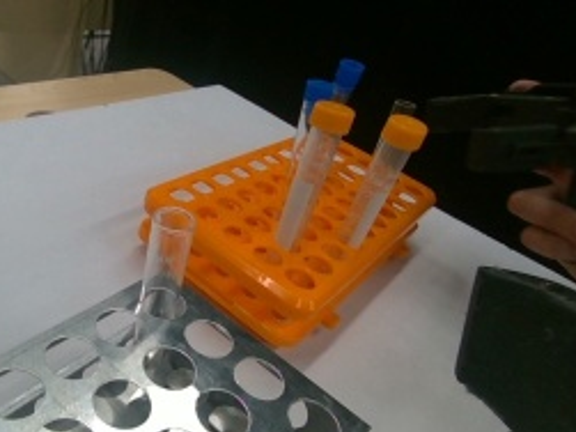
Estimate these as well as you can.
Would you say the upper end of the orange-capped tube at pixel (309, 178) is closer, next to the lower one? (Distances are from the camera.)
Yep.

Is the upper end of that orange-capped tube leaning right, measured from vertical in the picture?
Yep.

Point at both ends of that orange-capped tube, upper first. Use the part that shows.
(337, 102) and (283, 248)

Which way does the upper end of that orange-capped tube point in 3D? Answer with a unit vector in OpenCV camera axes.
x=0.30, y=-0.86, z=-0.41

